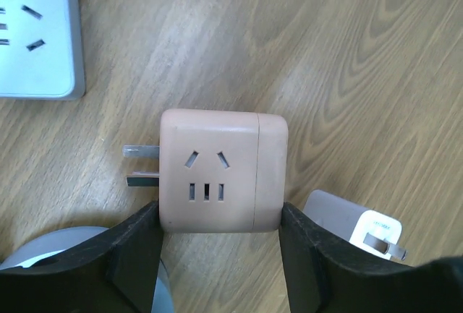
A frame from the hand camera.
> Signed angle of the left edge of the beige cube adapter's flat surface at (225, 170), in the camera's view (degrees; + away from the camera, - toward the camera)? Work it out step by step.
Normal (right, down, forward): x=0.12, y=0.06, z=-0.99
Result: -6
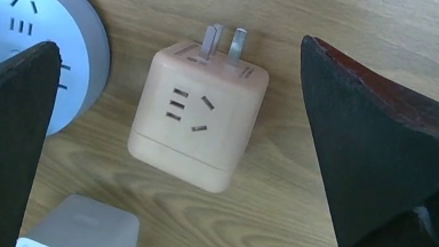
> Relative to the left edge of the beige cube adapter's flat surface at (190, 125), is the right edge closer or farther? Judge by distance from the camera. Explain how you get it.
Normal (right, down, forward): x=-0.20, y=0.28, z=-0.94
Result: Closer
